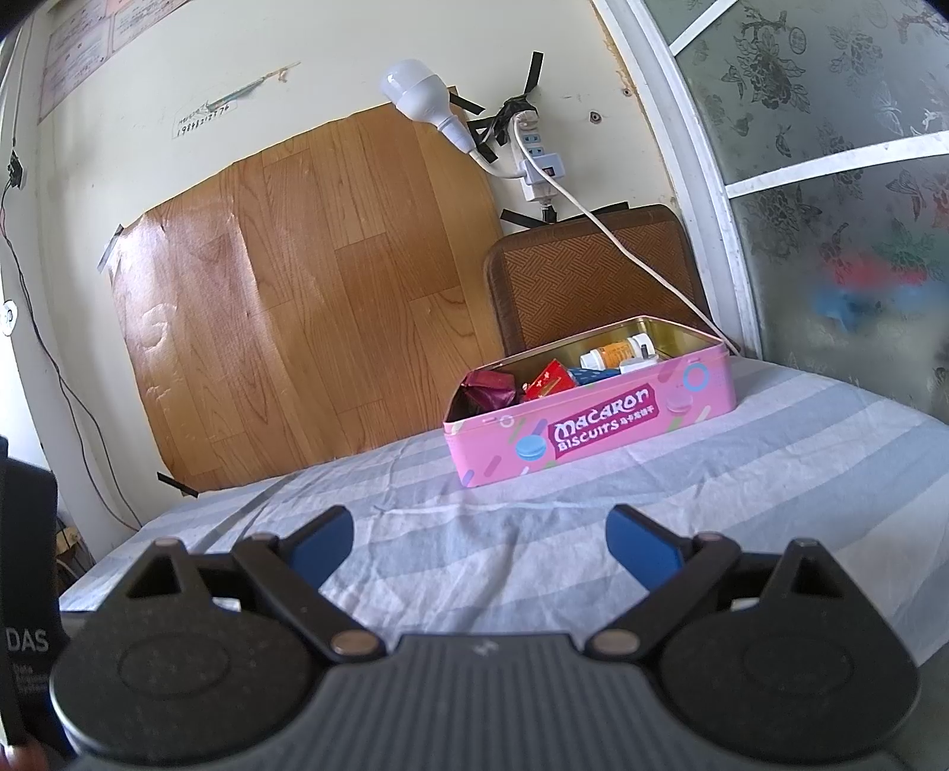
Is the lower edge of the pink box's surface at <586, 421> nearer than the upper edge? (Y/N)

N

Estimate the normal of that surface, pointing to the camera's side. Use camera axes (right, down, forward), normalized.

[-0.08, 0.22, -0.97]

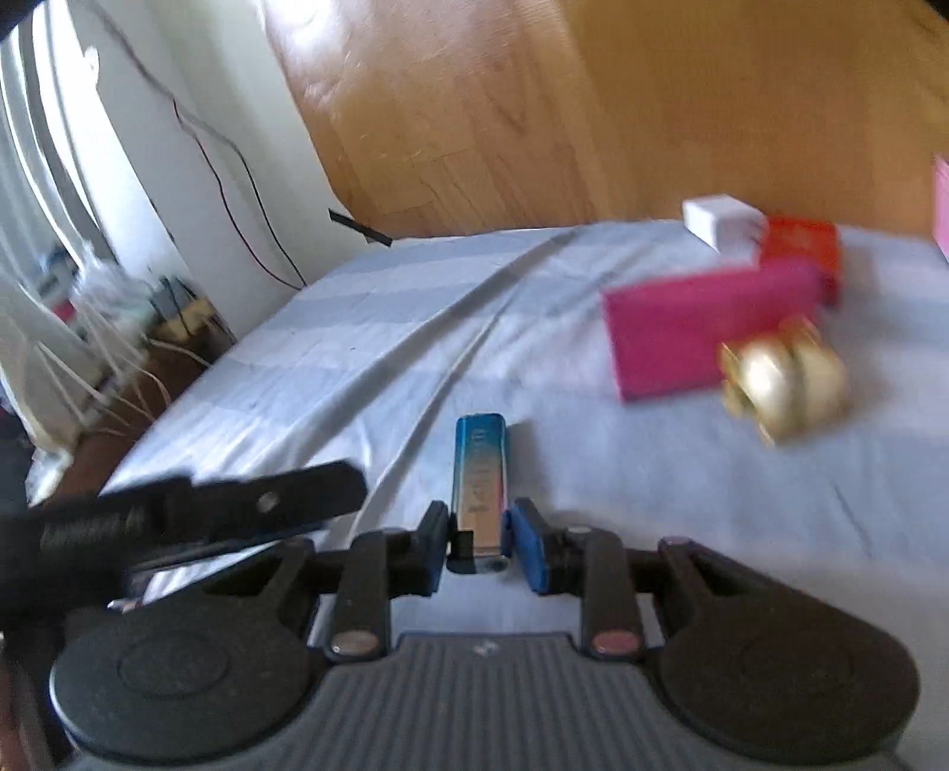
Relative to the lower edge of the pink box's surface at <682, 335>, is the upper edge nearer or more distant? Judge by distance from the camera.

Nearer

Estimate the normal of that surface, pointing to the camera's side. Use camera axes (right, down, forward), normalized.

[-0.24, 0.46, -0.86]

